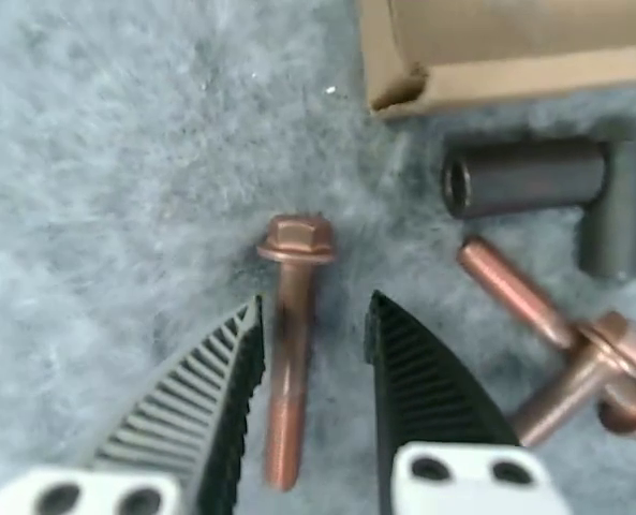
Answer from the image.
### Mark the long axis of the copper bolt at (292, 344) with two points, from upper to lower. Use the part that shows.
(302, 213) and (280, 490)

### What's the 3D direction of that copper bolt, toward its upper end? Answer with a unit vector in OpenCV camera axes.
x=0.08, y=-0.99, z=-0.12

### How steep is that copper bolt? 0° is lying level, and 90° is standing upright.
4 deg

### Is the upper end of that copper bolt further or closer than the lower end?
closer

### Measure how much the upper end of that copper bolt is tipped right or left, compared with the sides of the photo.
4 deg right

